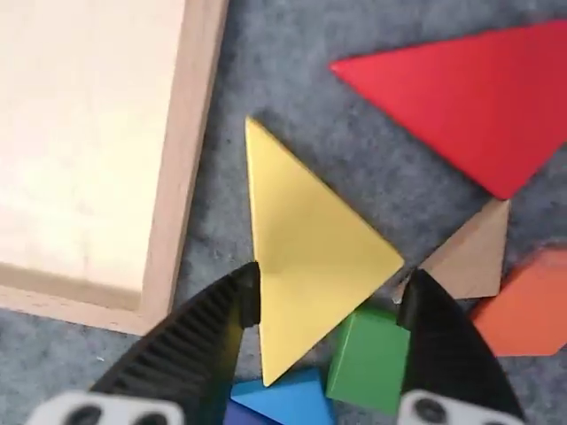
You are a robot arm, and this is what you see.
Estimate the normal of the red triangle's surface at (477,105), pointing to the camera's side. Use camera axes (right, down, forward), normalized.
(0.01, 0.33, -0.94)
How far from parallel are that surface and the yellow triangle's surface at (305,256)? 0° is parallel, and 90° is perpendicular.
2 deg
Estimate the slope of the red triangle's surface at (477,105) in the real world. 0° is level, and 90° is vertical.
1 deg
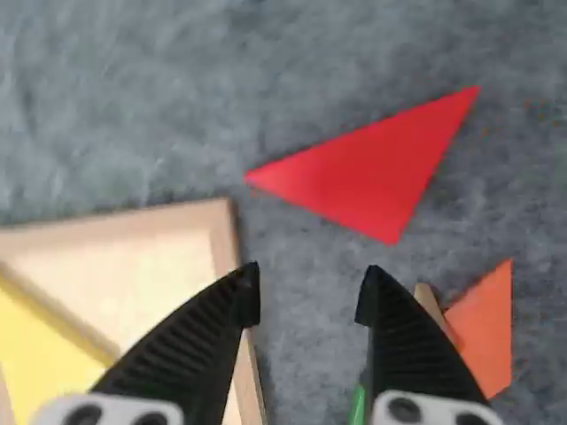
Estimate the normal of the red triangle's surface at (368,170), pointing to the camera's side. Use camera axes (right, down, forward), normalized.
(-0.08, 0.16, -0.98)
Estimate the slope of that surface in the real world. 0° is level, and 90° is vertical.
1 deg
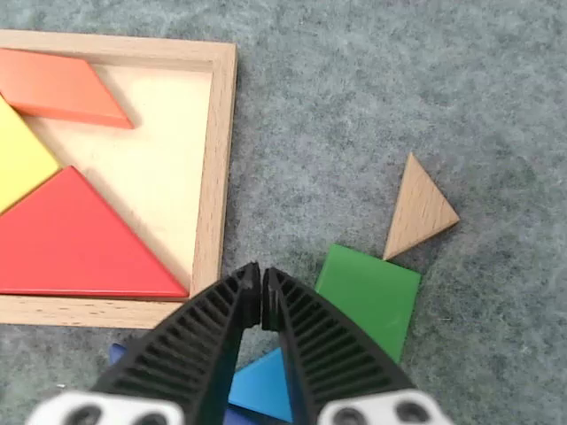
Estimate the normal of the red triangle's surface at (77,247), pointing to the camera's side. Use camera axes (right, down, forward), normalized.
(0.07, -0.27, -0.96)
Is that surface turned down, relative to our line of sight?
no
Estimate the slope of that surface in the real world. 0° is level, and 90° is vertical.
3 deg
